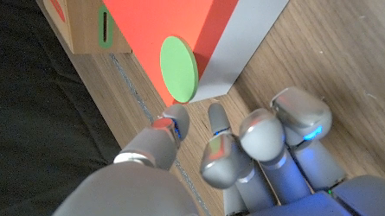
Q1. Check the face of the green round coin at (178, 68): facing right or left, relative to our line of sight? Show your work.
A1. Normal (right, down, forward): [-0.76, 0.20, -0.61]
Result: left

